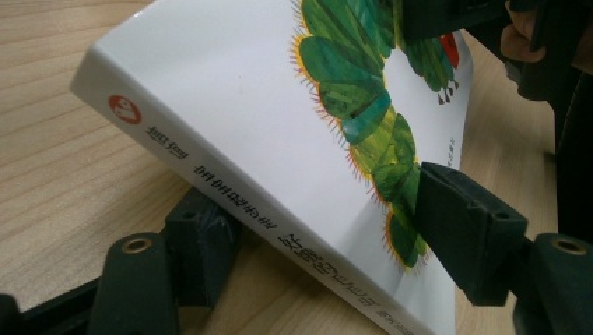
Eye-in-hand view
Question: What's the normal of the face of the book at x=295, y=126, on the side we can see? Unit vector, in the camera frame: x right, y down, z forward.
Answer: (0.62, -0.21, -0.76)

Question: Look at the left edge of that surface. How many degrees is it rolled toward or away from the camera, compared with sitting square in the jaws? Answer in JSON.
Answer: {"direction": "toward", "degrees": 38}

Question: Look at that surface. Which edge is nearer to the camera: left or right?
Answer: Left.

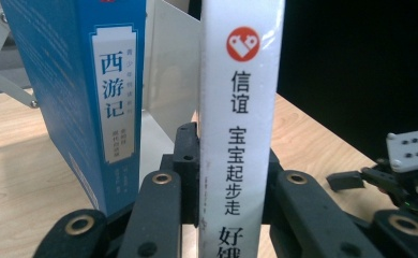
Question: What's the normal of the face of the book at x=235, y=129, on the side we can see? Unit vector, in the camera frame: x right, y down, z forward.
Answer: (0.05, 0.24, -0.97)

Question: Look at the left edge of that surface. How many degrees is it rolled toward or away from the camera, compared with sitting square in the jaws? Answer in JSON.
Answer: {"direction": "away", "degrees": 1}

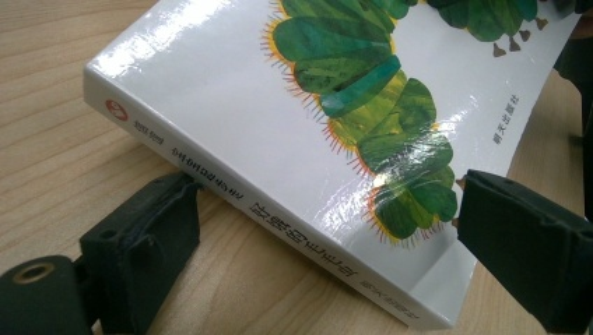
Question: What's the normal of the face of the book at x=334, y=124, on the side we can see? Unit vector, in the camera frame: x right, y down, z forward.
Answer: (0.35, -0.24, -0.91)

